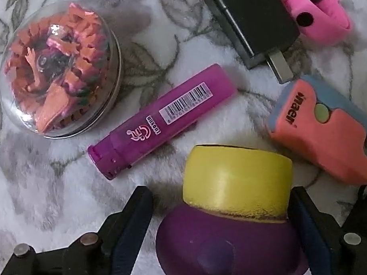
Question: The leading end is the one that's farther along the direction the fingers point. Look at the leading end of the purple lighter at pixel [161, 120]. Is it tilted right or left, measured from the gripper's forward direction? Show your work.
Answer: Ends: right [227, 75]; left [96, 166]
Axis, left to right (right, down, forward): x=0.82, y=-0.58, z=0.02
Fingers: x=0.12, y=-0.30, z=0.94
Result: right

